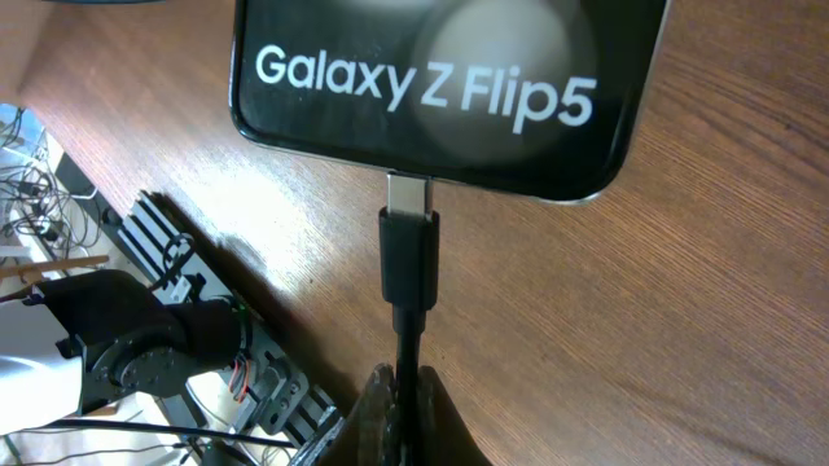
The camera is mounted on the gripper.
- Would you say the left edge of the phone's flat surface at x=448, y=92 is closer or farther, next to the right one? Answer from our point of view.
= farther
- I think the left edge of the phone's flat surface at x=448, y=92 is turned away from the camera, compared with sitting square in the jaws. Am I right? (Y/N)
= Y
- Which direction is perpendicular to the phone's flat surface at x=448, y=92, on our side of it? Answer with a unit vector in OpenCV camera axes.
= (-0.31, 0.10, -0.94)
